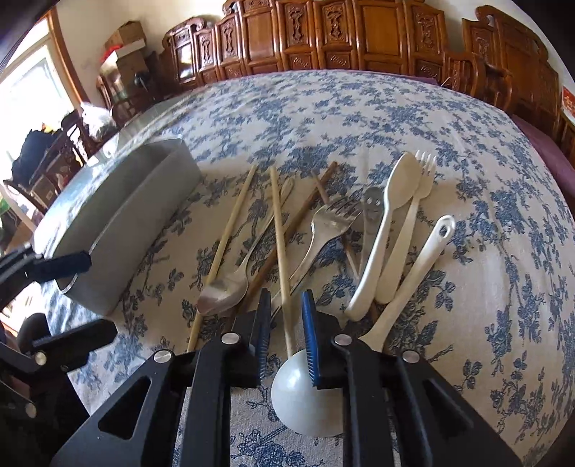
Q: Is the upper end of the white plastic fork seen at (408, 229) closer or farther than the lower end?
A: Farther.
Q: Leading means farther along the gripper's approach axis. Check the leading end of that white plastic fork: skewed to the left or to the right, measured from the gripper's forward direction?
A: Right.
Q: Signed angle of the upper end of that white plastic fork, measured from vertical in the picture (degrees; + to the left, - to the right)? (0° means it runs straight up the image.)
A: -20
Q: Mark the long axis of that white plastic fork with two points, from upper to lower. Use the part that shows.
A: (431, 154) and (377, 301)
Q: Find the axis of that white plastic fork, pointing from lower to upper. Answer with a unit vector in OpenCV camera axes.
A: [0.58, -0.70, 0.42]
